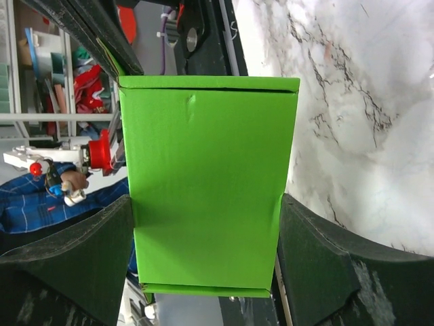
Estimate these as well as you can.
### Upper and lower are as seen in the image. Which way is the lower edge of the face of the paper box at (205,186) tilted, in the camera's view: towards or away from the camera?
away from the camera

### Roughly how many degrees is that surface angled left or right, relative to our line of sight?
3 degrees left

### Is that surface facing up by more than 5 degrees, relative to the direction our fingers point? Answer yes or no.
yes

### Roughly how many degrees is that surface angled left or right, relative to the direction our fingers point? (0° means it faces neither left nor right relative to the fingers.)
0 degrees

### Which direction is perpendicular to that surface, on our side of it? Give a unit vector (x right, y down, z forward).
[0.00, 0.36, -0.93]

